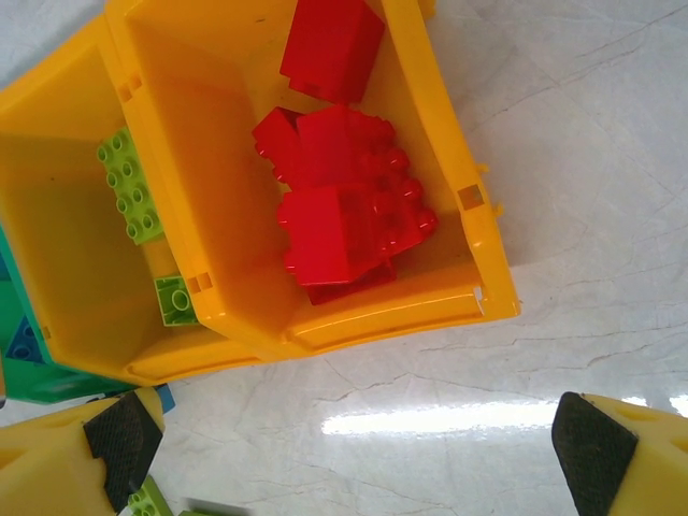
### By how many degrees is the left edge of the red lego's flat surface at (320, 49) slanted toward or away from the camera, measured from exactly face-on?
25 deg away from the camera

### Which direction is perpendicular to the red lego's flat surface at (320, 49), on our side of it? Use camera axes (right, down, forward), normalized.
(-0.38, 0.24, -0.89)

